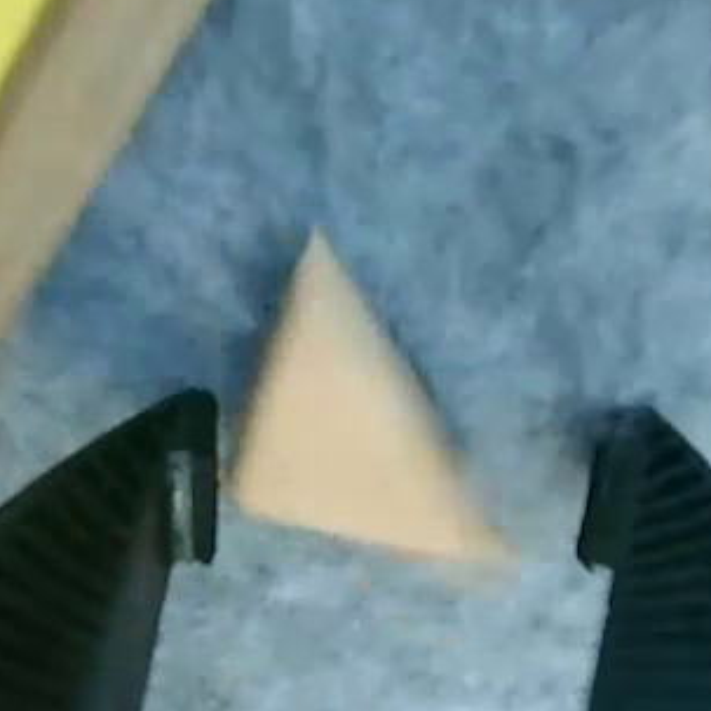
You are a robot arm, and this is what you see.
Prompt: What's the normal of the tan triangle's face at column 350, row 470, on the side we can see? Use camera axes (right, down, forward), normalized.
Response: [-0.01, 0.51, -0.86]

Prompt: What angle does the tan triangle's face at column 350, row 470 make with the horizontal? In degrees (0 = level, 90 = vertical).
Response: 4°

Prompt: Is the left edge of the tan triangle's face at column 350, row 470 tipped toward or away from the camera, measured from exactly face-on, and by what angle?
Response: away by 1°

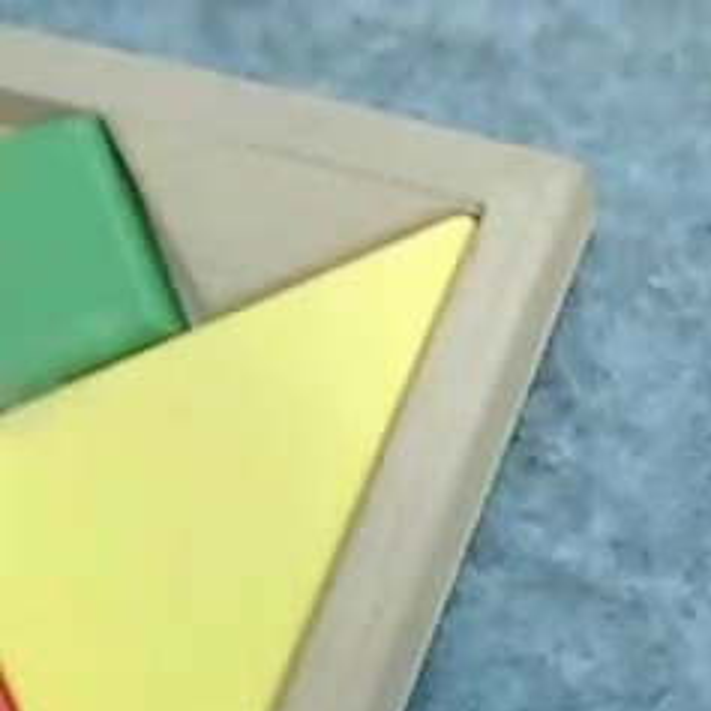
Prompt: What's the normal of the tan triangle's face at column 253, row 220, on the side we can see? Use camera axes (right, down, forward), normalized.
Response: [-0.32, -0.49, -0.81]

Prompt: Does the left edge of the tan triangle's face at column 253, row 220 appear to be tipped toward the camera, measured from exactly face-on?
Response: no

